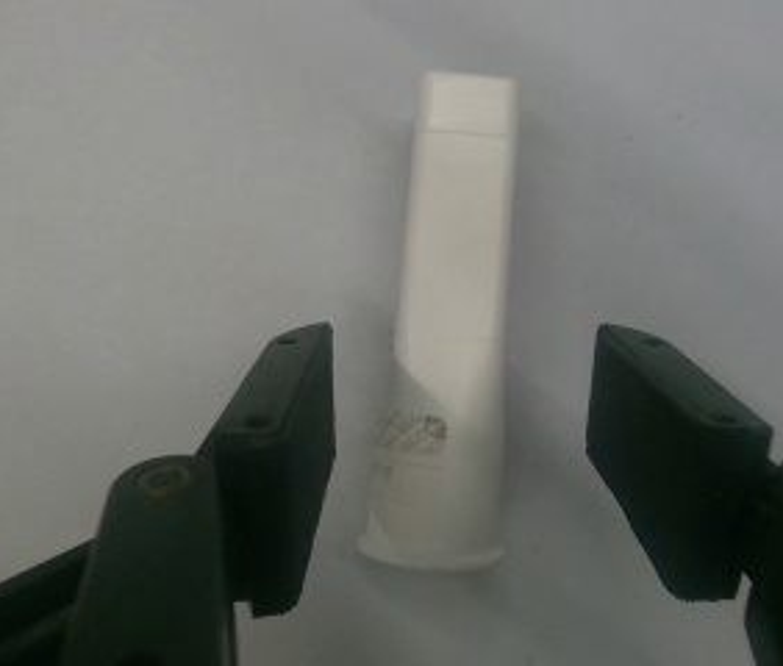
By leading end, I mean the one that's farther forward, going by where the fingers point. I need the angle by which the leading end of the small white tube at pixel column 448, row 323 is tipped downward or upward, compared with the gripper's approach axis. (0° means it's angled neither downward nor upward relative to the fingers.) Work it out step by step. Ends: upper column 465, row 75; lower column 430, row 568
Axis, lower to upper (right, down, forward): [0.08, -0.99, 0.13]
Fingers: [0.01, -0.31, 0.95]
Result: 65 deg up.
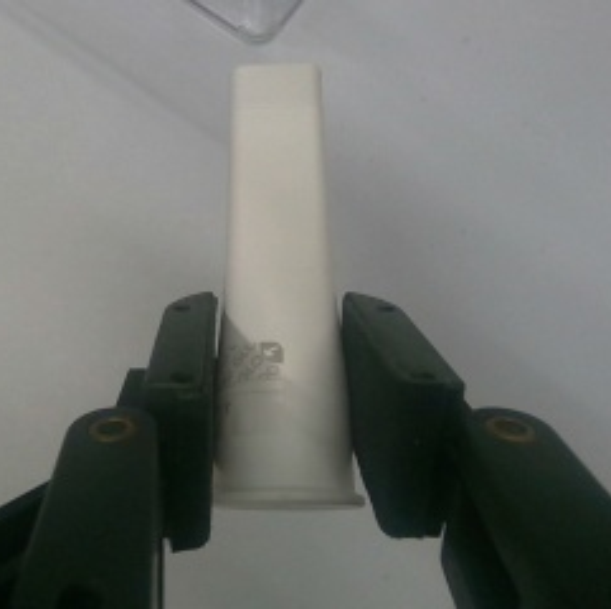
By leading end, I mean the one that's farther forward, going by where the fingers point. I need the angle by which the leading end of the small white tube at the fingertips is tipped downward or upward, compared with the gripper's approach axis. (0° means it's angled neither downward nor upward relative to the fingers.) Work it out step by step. Ends: upper column 270, row 65; lower column 287, row 507
Axis, lower to upper (right, down, forward): [-0.05, -0.90, 0.44]
Fingers: [-0.15, -0.31, 0.94]
Result: 46 deg up.
